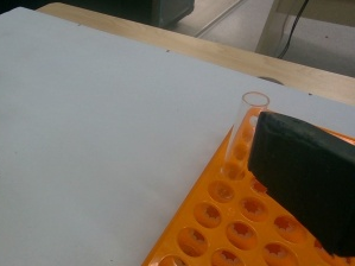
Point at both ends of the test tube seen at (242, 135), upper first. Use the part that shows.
(255, 91) and (228, 178)
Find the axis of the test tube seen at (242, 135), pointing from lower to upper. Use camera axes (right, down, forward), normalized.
[0.03, -0.65, -0.76]
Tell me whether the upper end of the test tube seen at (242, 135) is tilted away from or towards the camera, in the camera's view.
towards
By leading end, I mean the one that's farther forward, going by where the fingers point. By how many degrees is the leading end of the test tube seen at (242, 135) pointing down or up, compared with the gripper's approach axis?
61° down
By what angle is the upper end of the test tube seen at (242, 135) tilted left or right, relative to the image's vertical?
18° right
